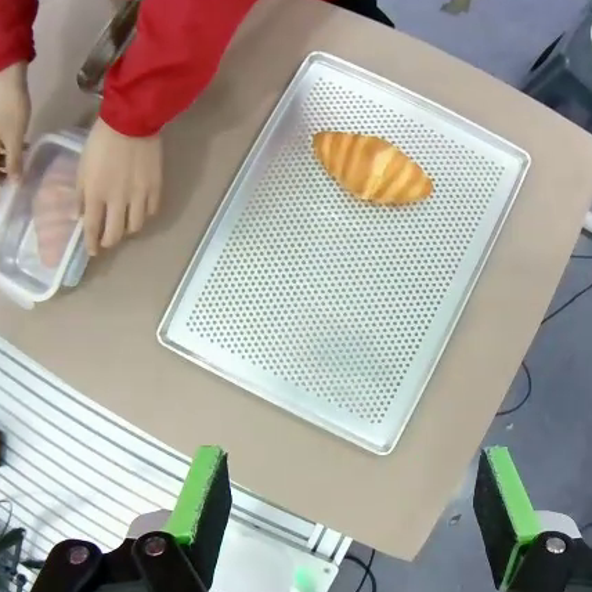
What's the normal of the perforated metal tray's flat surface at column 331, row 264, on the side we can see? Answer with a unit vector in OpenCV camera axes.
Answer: x=-0.09, y=-0.06, z=-0.99
